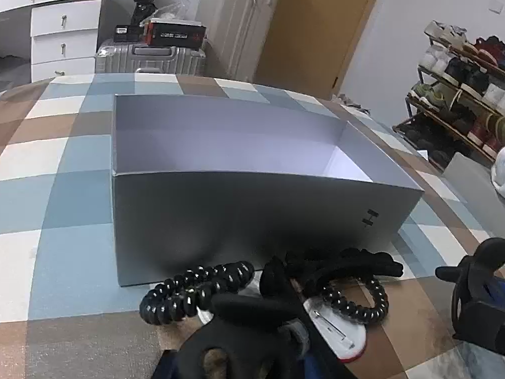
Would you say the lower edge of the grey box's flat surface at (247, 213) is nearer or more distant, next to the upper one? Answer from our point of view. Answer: More distant.
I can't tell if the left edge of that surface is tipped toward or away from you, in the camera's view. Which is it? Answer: Toward.
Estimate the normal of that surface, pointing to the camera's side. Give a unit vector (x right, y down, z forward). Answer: (0.35, 0.58, -0.73)
